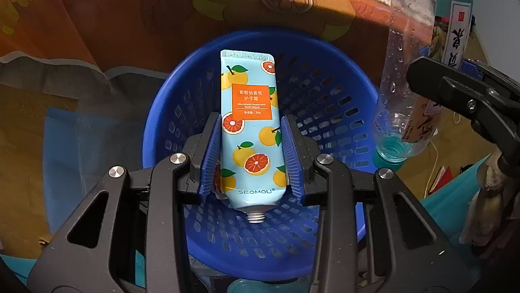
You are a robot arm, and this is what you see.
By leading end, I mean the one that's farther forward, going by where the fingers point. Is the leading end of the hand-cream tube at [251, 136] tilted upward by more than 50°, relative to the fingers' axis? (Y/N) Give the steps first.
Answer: Ends: upper [247, 48]; lower [256, 222]
Axis, lower to upper (right, down, forward): (-0.06, -0.98, 0.20)
Fingers: (-0.06, -0.60, 0.80)
Result: N
